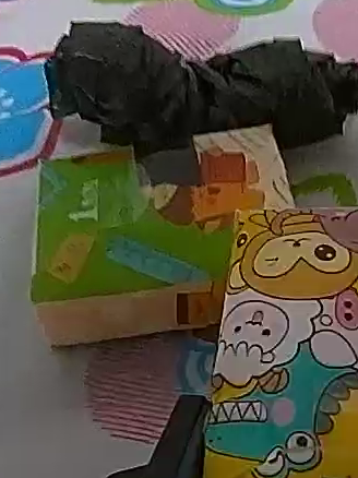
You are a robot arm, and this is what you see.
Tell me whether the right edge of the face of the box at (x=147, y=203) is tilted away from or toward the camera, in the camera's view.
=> toward
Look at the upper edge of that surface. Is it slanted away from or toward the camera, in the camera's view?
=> away
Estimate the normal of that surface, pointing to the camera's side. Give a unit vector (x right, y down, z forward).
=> x=-0.11, y=-0.66, z=-0.74
